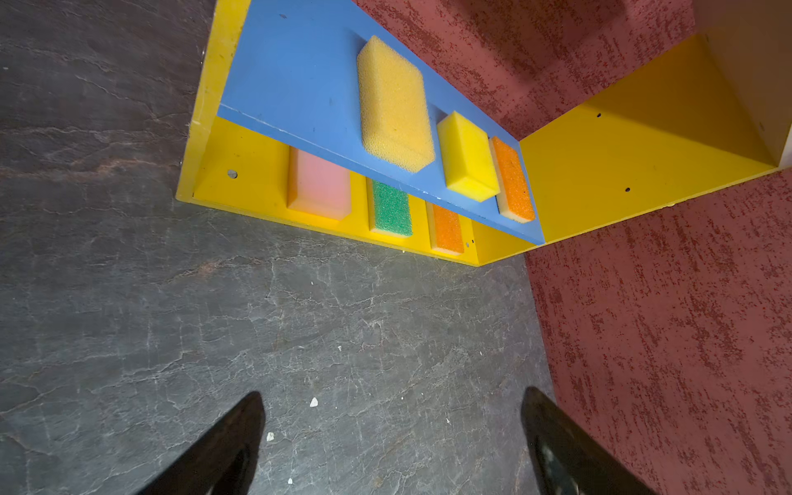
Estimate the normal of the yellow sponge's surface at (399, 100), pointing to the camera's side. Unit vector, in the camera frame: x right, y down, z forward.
(0.64, -0.30, -0.71)
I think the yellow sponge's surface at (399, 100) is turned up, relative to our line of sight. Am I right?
yes
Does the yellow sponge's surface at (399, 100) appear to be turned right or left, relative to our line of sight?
right
